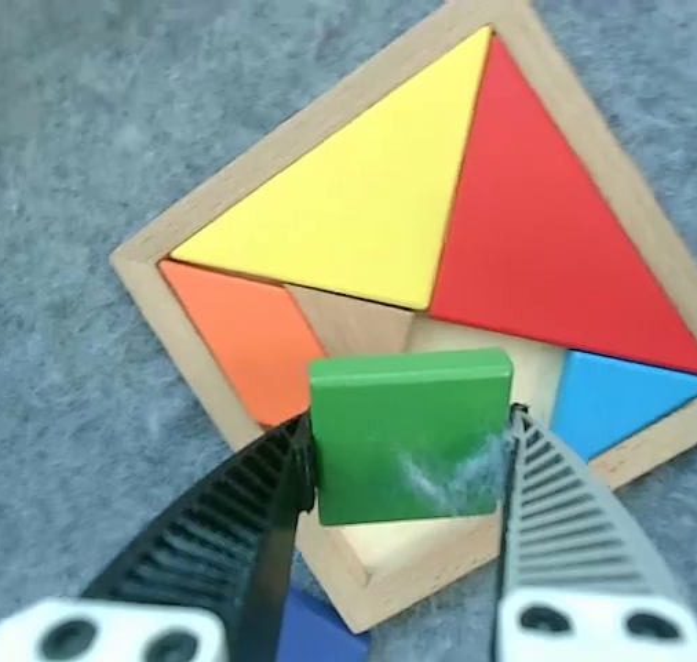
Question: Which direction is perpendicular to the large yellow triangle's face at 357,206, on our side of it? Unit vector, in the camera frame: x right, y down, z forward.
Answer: [-0.19, 0.05, -0.98]

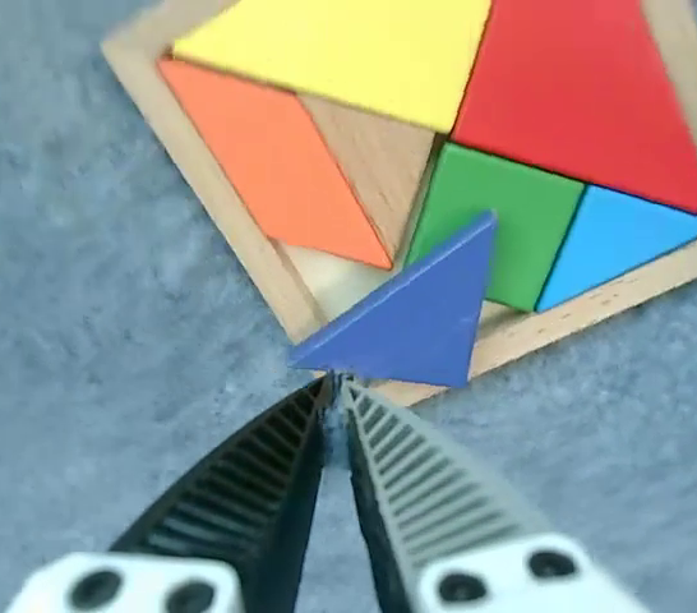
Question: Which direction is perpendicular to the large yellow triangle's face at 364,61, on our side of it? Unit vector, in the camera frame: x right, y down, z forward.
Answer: [-0.11, 0.31, -0.94]

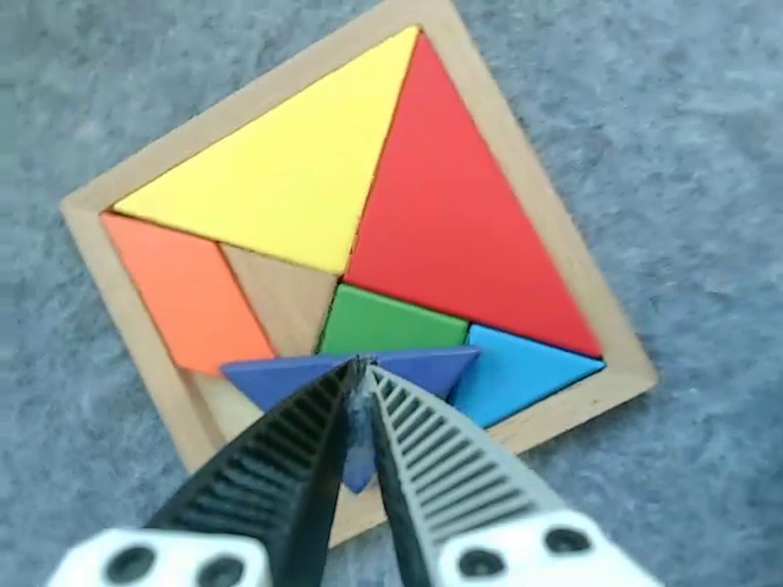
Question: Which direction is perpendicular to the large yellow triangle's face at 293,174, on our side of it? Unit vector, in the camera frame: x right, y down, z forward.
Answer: [-0.15, -0.05, -0.99]

